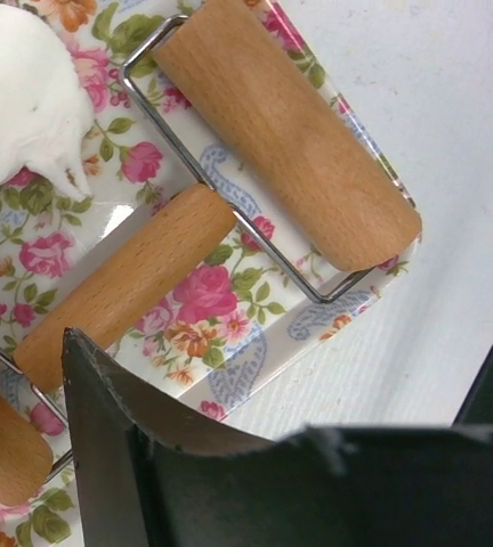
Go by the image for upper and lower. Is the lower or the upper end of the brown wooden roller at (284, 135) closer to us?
The upper end.
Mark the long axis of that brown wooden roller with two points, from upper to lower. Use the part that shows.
(182, 21) and (391, 257)
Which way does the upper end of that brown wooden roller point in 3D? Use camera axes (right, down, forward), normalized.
[-0.59, -0.71, -0.38]
